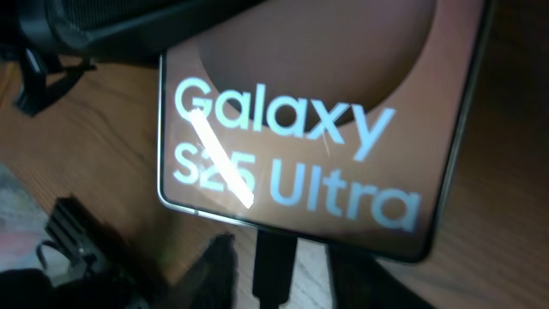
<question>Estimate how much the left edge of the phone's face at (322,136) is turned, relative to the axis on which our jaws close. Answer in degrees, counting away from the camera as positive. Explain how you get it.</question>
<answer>Normal (right, down, forward): [-0.24, 0.12, -0.96]
Line between the fingertips: [1.00, 0.01, 0.00]
Result: 14</answer>
